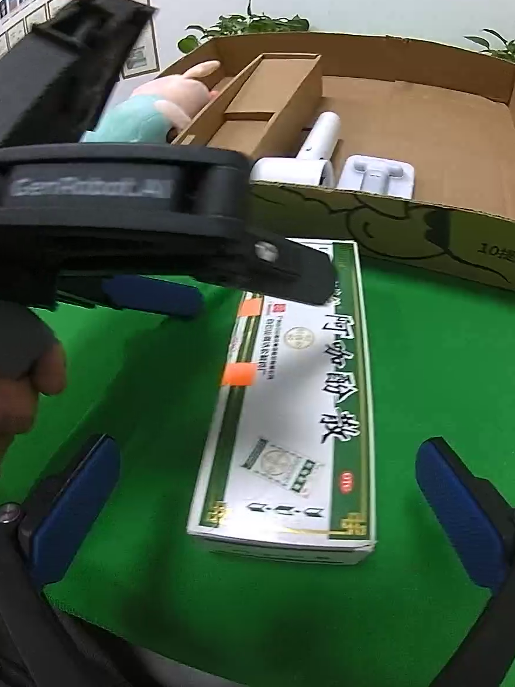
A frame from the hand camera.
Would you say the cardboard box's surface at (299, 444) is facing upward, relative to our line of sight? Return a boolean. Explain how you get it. Normal (right, down, forward): x=-0.12, y=-0.64, z=-0.76
Result: true
